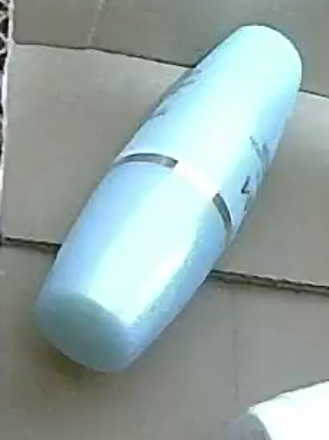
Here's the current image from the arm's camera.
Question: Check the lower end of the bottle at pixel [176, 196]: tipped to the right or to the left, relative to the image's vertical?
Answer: to the left

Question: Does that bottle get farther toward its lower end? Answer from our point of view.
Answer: no

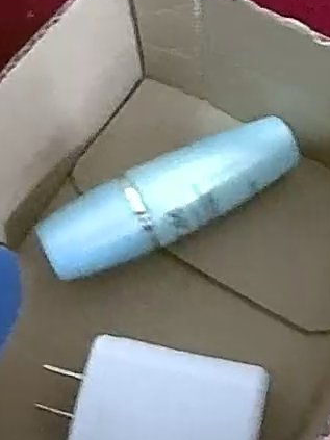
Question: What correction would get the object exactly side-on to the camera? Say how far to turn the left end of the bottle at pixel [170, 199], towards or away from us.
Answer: turn it 8° away from us

